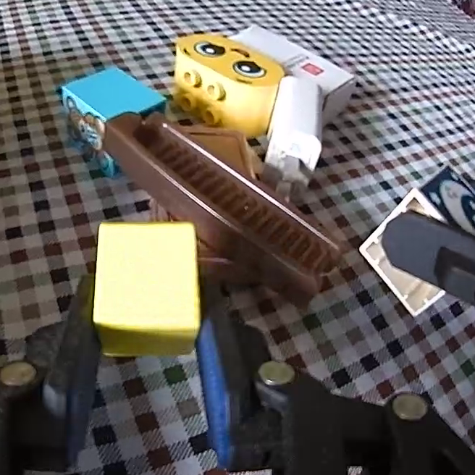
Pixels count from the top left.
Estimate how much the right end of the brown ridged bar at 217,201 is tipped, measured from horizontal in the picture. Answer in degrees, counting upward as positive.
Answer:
-38
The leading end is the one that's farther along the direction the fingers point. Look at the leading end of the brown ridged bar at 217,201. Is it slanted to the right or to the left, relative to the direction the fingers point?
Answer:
left
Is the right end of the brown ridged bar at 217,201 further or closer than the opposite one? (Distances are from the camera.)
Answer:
closer
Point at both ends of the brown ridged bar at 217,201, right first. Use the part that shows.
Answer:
323,284 and 110,118
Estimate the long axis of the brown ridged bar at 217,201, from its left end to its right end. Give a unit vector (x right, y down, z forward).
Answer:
(0.75, 0.61, -0.25)
